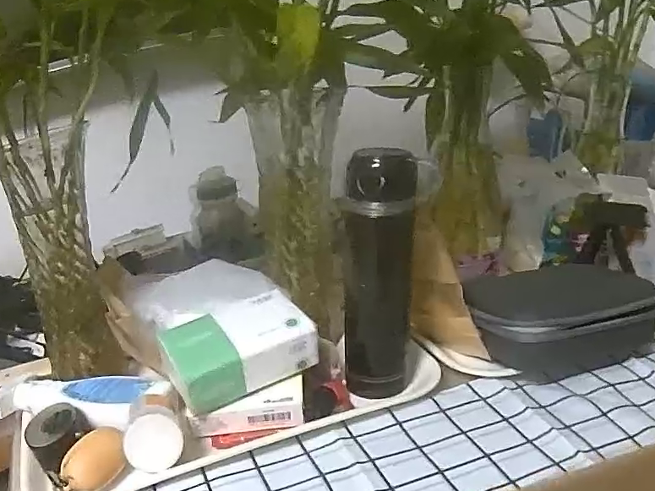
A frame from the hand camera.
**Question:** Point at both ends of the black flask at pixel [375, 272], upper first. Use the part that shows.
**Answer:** [379, 147] and [375, 397]

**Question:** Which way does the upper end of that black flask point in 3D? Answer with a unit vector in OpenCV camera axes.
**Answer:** [-0.03, -0.94, -0.33]

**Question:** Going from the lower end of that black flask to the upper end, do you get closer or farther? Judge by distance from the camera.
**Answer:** closer

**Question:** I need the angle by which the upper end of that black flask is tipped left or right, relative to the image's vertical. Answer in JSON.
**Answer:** {"direction": "right", "degrees": 1}

